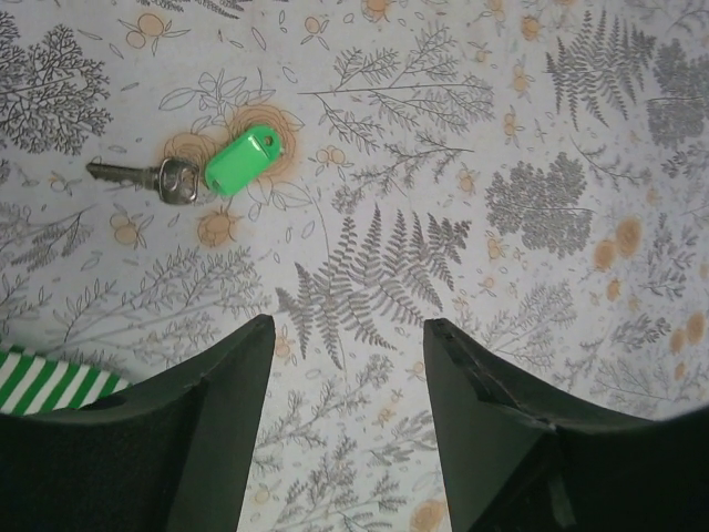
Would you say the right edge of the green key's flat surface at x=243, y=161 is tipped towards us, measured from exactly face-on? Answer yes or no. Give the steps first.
Normal (right, down, forward): x=0.53, y=0.17, z=-0.83
Result: No

